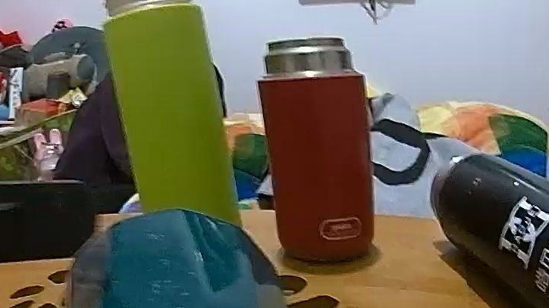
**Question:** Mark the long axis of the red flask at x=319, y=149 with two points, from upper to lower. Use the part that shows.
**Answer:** x=303, y=39 and x=328, y=261

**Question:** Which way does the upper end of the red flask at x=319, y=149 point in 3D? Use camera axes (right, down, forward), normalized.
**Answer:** [-0.11, -0.98, -0.13]

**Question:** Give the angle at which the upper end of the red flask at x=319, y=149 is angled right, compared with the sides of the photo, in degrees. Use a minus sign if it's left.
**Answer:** -6

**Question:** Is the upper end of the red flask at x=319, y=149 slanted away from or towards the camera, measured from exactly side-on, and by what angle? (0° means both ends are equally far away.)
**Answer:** towards the camera by 8°

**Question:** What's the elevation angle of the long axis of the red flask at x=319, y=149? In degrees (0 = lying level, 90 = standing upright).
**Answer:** 87°

